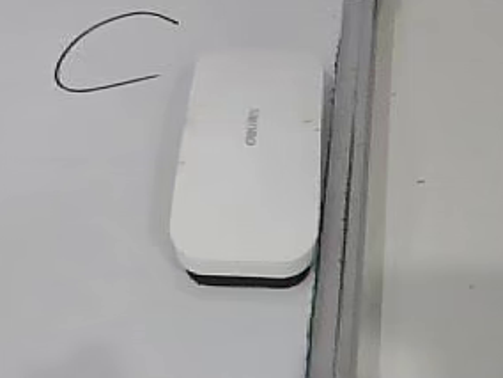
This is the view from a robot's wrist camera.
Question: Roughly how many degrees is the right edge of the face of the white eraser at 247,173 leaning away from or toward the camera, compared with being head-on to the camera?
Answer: 3° toward

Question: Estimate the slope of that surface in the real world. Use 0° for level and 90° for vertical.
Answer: 2°

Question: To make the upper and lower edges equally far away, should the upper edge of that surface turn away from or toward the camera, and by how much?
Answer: Turn it 45° toward the camera

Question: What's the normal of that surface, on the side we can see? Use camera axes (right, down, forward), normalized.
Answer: [-0.03, -0.69, -0.72]

